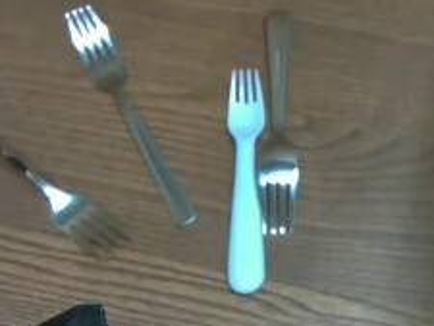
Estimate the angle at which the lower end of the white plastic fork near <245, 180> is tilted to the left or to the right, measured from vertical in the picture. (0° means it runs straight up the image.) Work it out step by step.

Ends: lower <246, 293>; upper <245, 70>
Result: 0 degrees

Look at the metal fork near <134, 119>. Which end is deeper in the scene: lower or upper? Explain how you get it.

Ends: lower <189, 223>; upper <75, 9>
Axis, upper to lower (right, down, forward): [0.44, 0.78, -0.45]
Result: The upper end

